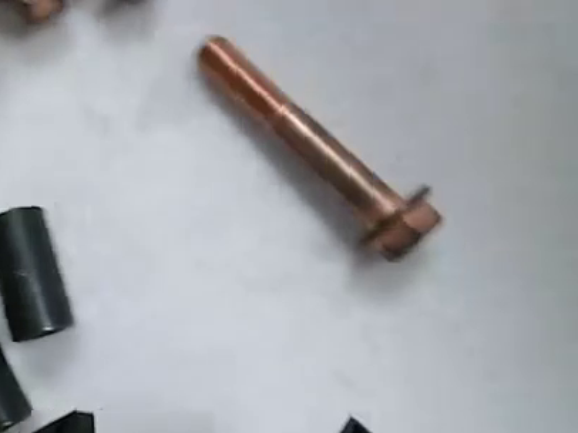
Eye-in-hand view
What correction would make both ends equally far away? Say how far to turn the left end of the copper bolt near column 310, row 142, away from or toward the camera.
Turn it 8° toward the camera.
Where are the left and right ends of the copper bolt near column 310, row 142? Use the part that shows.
column 204, row 42 and column 418, row 243
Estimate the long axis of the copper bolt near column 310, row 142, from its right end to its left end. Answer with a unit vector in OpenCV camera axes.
(-0.71, -0.70, 0.08)
